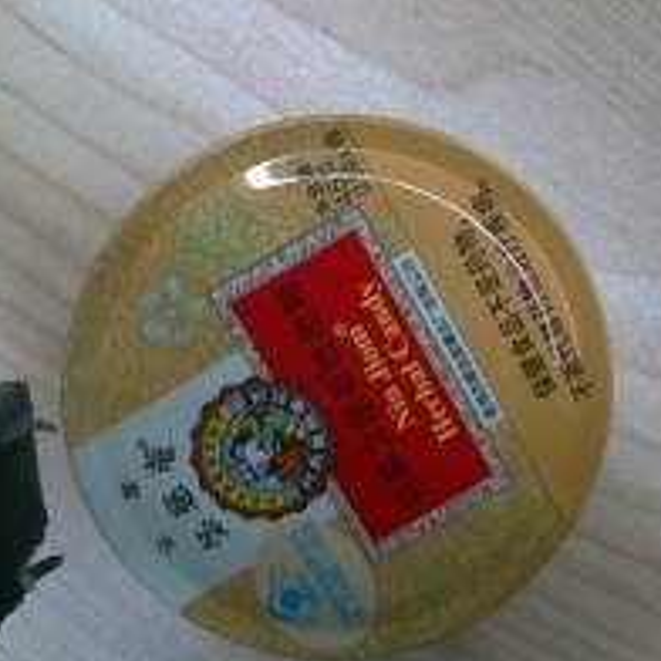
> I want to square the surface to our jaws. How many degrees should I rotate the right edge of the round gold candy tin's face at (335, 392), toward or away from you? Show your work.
Normal (right, down, forward): [0.10, 0.09, -0.99]
Line between the fingertips: [1.00, 0.01, 0.05]
Result: Turn it toward me by 3 degrees
